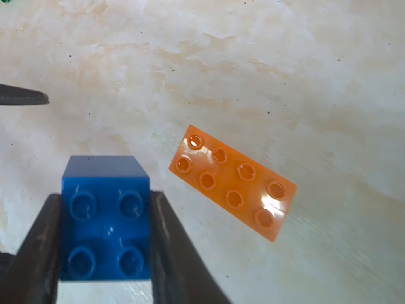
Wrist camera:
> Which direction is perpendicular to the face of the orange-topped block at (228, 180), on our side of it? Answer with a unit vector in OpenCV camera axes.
[-0.09, -0.10, -0.99]
